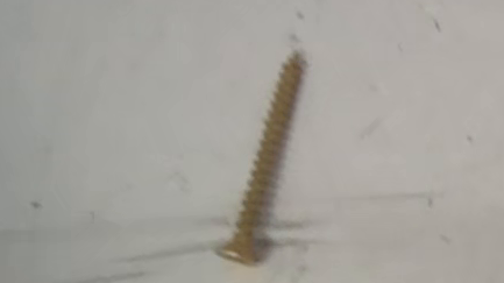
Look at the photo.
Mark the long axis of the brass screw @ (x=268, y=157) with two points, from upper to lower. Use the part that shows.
(x=297, y=51) and (x=240, y=263)
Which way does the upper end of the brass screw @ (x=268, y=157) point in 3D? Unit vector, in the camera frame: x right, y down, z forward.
(0.27, -0.92, 0.28)
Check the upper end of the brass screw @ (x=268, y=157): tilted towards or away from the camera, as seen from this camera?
away from the camera
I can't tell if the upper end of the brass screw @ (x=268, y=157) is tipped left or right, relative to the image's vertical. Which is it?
right
